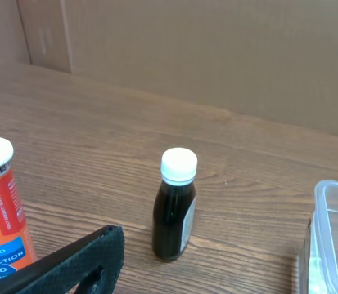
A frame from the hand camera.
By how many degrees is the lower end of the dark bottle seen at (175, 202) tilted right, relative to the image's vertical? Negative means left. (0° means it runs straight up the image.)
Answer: -7
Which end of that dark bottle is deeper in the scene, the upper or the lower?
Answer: the lower end
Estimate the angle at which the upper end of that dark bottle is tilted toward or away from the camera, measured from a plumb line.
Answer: 8 degrees away from the camera
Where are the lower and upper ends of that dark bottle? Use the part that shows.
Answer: (168, 261) and (181, 148)
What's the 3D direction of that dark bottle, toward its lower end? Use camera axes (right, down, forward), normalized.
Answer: (-0.09, 0.90, 0.42)
